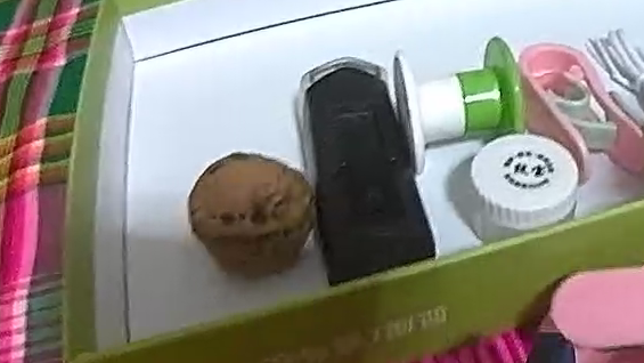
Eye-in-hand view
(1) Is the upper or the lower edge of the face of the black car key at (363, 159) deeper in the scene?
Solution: upper
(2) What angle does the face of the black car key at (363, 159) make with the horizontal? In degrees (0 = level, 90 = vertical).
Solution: 4 degrees
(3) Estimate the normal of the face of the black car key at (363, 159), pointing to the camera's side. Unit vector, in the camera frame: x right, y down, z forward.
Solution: (-0.17, -0.64, -0.75)
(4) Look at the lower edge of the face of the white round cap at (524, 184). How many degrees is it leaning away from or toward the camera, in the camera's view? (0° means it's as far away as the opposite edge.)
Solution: toward by 42 degrees
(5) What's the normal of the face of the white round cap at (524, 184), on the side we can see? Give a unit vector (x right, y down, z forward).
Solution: (-0.17, -0.67, -0.72)
